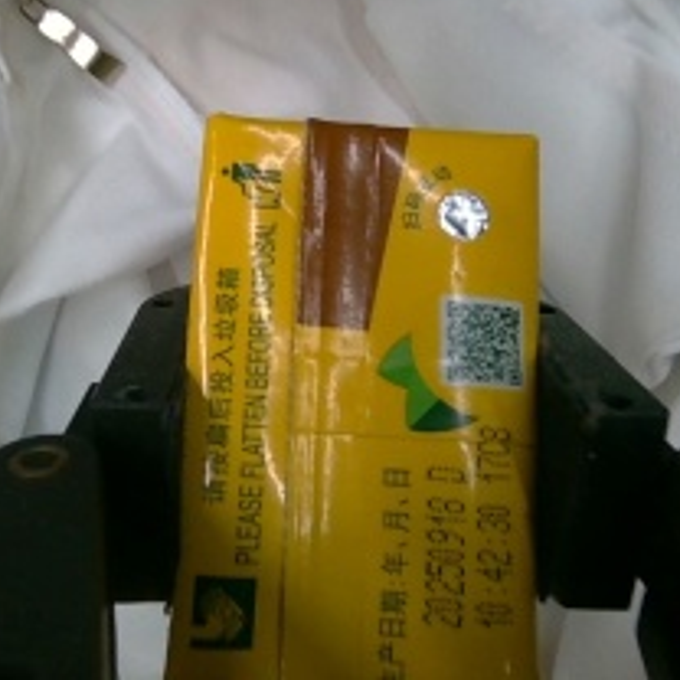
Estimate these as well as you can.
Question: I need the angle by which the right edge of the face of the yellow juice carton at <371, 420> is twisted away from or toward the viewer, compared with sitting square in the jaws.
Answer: toward the viewer by 3 degrees

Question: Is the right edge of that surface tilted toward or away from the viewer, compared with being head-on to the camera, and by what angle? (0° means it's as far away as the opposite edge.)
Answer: away from the viewer by 5 degrees

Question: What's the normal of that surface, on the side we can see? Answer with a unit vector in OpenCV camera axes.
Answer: [0.05, -0.15, -0.99]

